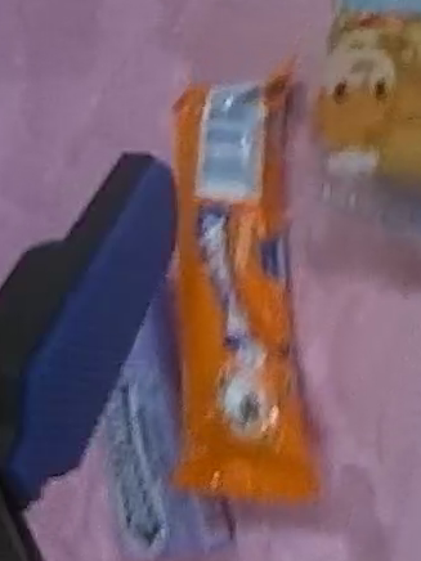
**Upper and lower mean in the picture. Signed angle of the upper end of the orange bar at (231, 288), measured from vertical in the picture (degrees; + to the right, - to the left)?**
-3

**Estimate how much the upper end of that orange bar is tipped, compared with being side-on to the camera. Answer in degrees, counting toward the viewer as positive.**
-2

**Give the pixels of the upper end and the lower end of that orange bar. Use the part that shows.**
(224, 65) and (251, 508)

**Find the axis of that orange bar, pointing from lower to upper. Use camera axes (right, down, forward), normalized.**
[-0.03, -1.00, 0.04]

